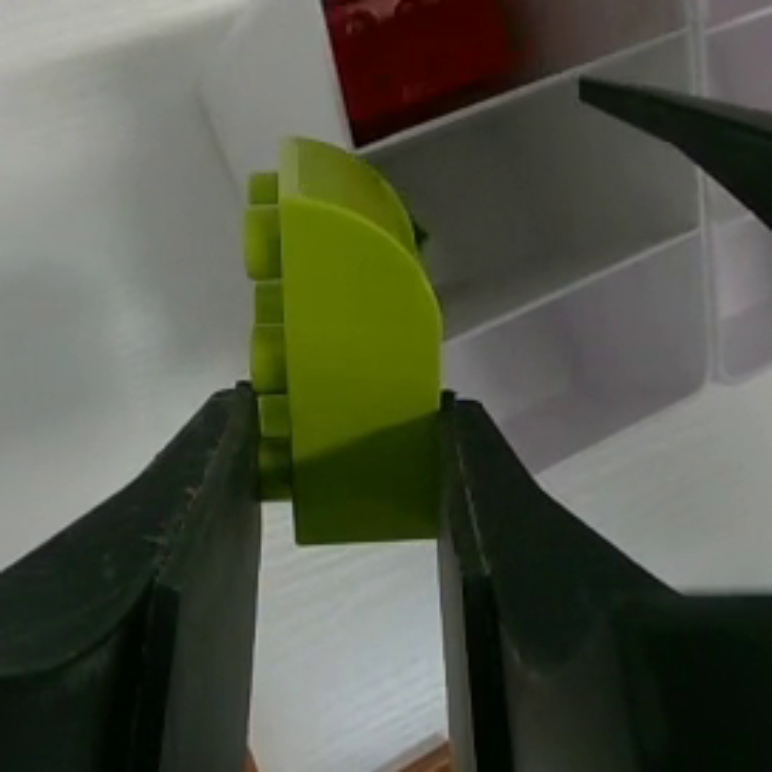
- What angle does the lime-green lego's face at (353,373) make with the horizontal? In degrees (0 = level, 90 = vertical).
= 25 degrees
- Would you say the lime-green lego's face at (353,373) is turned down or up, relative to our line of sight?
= down
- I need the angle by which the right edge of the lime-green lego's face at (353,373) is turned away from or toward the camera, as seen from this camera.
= 2 degrees away
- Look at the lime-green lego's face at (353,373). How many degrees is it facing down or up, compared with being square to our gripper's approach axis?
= 33 degrees up
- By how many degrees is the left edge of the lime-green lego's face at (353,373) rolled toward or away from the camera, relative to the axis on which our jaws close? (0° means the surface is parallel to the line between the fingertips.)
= 4 degrees toward
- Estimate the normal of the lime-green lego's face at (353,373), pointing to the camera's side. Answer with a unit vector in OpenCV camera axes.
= (0.05, 0.37, -0.93)
